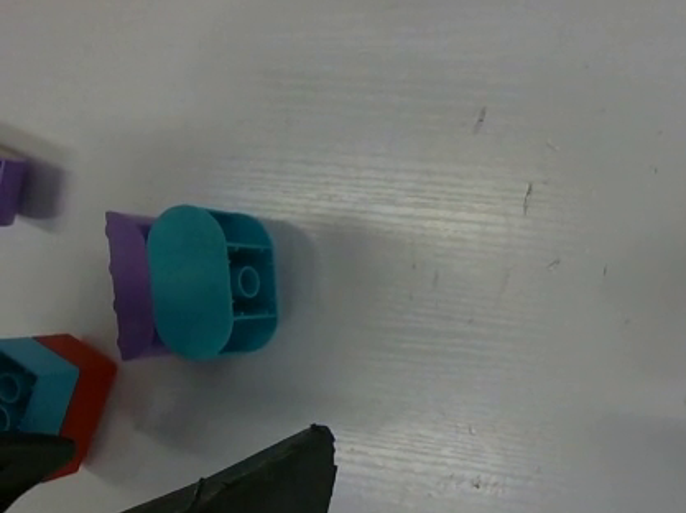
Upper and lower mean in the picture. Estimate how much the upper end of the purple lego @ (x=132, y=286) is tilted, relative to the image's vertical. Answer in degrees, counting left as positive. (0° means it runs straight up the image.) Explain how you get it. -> Ends: upper (x=126, y=213); lower (x=138, y=358)
Result: 5
